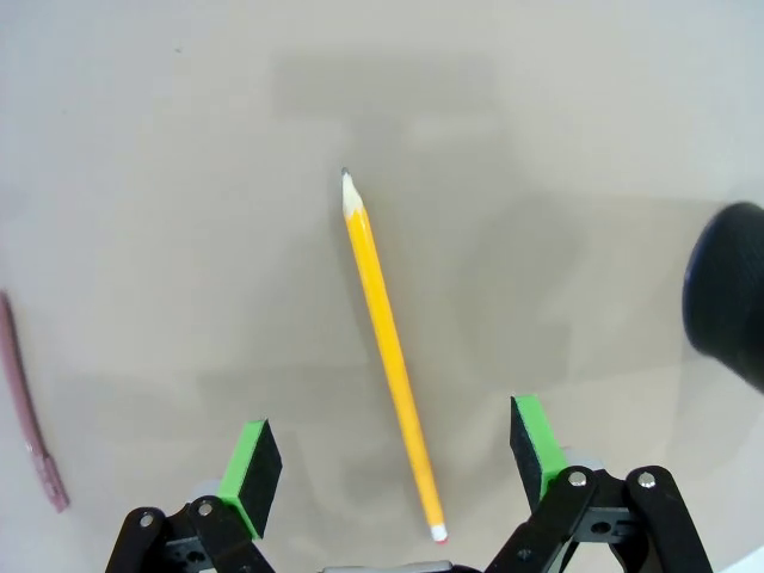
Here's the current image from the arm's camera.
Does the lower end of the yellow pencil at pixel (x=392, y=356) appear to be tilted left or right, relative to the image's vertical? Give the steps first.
Ends: lower (x=441, y=543); upper (x=343, y=169)
Result: right
